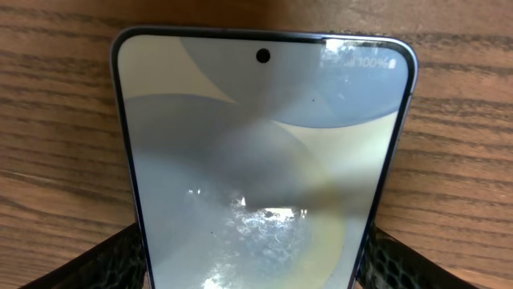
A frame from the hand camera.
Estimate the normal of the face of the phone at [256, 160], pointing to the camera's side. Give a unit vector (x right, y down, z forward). x=-0.04, y=0.41, z=-0.91
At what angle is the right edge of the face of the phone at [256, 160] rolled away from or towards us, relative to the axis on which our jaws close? 2 degrees towards
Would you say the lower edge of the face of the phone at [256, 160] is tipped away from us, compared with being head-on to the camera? yep
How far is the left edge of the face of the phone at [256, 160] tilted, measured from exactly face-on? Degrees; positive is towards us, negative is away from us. -2
